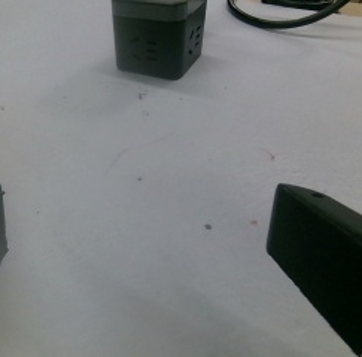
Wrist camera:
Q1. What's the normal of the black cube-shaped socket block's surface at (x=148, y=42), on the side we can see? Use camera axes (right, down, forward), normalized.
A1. [-0.36, 0.64, -0.68]

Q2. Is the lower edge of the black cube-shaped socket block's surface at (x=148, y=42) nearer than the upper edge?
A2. no

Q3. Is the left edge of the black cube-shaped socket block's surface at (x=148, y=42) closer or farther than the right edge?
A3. farther

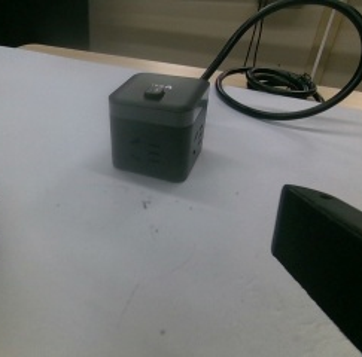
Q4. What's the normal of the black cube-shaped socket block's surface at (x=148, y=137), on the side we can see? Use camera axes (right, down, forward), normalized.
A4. [-0.27, 0.55, -0.79]

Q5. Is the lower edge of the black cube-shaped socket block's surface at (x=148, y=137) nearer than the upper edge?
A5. no

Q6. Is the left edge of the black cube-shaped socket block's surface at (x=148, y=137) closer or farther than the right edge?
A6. farther

